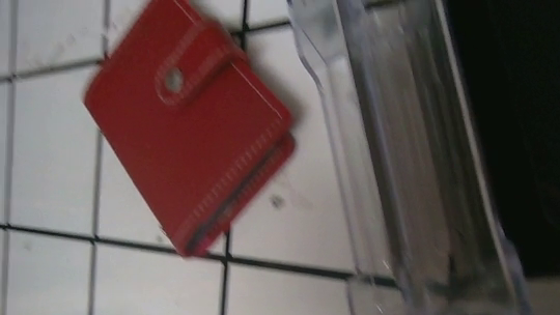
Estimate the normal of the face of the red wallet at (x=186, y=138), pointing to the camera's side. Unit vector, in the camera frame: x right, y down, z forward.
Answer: x=-0.52, y=-0.21, z=-0.83
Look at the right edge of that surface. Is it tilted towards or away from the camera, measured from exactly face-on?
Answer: towards the camera
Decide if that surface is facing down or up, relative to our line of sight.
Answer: up
